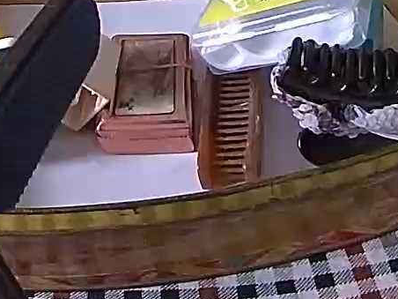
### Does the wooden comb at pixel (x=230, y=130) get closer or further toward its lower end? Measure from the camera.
closer

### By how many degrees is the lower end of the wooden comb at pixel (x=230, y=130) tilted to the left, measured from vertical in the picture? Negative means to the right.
7

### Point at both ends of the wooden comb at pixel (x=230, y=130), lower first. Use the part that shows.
(x=223, y=192) and (x=238, y=67)

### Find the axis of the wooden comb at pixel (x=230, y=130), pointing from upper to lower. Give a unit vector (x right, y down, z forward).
(-0.14, 0.75, -0.64)

